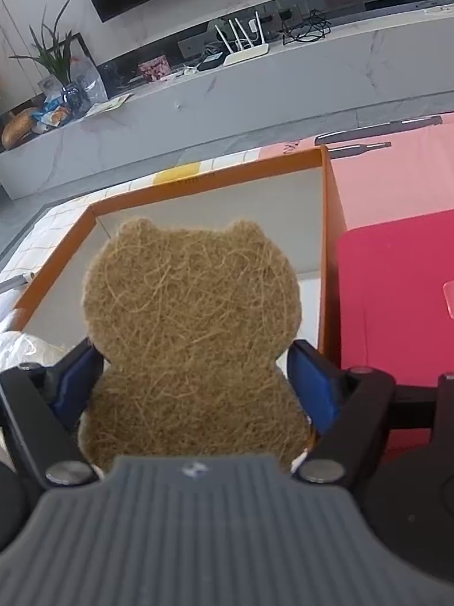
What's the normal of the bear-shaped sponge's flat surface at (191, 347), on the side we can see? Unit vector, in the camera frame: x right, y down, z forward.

(0.02, -0.07, -1.00)

